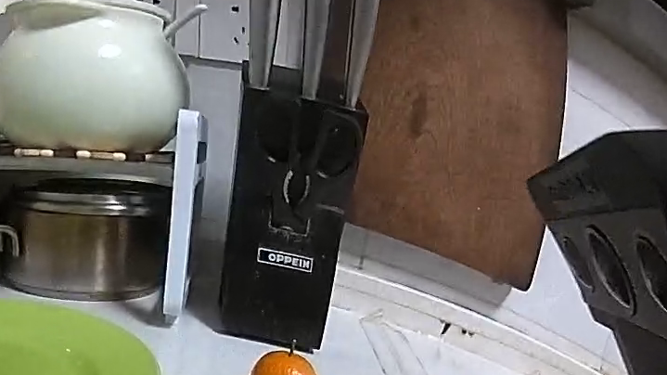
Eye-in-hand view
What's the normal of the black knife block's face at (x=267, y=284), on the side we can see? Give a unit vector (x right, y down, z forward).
[0.19, -0.08, -0.98]
